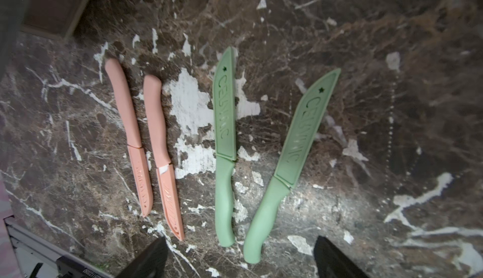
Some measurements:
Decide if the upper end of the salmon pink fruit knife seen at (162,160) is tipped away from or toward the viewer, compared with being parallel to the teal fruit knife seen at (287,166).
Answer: Away from the viewer.
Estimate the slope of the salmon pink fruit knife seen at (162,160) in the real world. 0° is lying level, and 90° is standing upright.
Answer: 1 deg.
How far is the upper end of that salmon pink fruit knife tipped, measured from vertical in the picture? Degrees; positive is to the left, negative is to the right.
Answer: 10
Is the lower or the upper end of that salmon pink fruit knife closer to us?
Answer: The upper end.
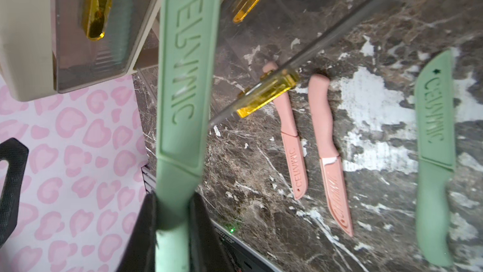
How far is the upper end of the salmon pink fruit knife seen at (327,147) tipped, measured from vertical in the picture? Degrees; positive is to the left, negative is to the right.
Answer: 11
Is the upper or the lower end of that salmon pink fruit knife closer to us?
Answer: The upper end.
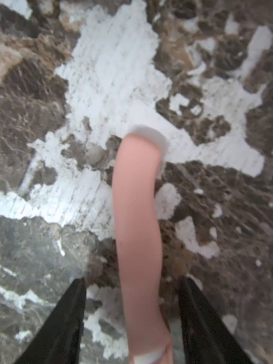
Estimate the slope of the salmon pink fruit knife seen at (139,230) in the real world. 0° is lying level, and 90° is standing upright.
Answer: 1 deg.
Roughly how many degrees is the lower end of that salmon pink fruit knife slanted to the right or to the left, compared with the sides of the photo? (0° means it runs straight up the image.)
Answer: To the right by 1 deg.
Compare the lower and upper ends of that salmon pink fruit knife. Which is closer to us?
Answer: The upper end.
